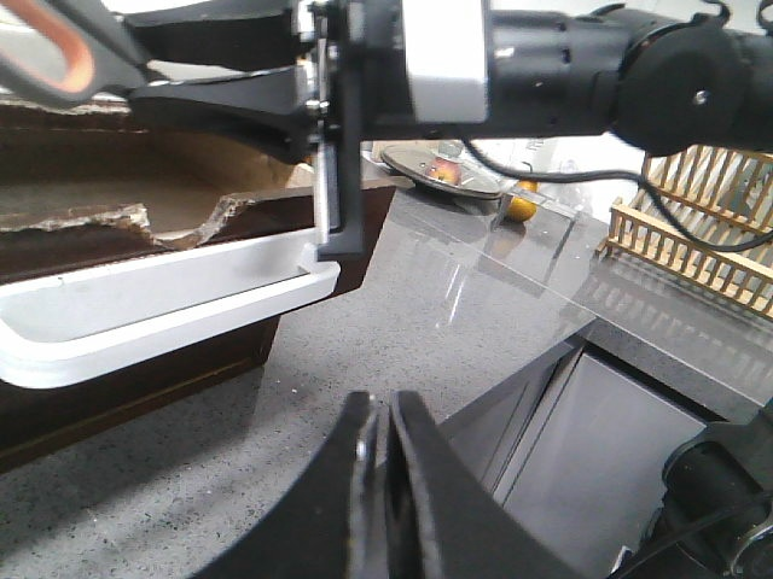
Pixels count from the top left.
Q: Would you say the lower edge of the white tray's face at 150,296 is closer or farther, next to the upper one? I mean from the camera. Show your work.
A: Normal (right, down, forward): x=0.80, y=0.40, z=-0.45
Result: Farther.
